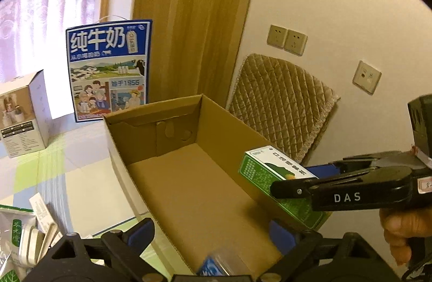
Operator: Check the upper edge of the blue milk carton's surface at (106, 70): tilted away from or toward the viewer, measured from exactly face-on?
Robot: toward
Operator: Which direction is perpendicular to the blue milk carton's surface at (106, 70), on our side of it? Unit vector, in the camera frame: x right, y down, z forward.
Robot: x=0.28, y=0.59, z=-0.76
